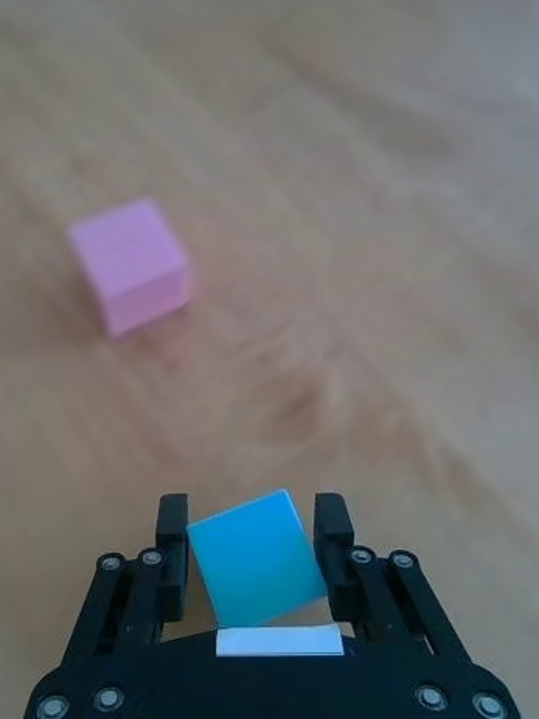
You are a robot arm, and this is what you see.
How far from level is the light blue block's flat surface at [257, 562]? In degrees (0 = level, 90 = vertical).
10 degrees
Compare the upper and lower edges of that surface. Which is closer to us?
lower
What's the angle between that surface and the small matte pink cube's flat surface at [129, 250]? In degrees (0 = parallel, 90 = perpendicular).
11 degrees
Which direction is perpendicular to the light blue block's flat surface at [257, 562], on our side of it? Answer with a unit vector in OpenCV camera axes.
[-0.03, -0.45, -0.89]
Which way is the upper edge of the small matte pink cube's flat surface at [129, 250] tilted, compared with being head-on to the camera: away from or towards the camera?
away
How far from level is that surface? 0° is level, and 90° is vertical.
1 degree
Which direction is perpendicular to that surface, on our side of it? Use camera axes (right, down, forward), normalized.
[0.14, -0.36, -0.92]
